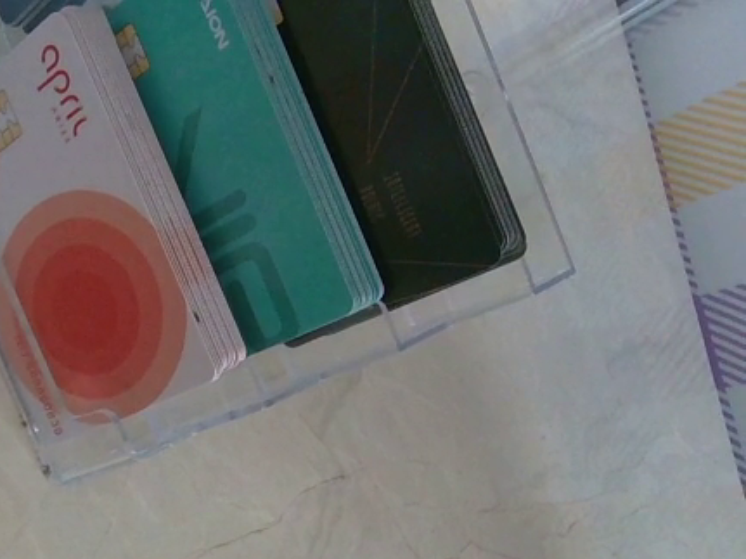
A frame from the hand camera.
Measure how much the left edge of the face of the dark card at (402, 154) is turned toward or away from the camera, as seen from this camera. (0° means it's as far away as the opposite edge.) 11 deg away.
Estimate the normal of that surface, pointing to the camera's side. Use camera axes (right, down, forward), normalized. x=-0.22, y=0.06, z=-0.97
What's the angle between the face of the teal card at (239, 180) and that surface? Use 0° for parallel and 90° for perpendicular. 1 deg.
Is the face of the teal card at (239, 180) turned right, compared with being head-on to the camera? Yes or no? No.
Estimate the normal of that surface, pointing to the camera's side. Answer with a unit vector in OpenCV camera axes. x=-0.20, y=0.07, z=-0.98
